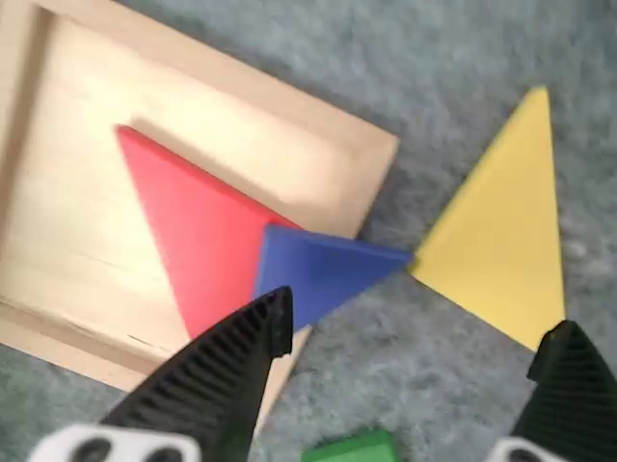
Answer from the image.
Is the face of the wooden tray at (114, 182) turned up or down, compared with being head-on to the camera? down
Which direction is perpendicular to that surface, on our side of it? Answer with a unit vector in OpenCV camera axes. [-0.02, 0.25, -0.97]
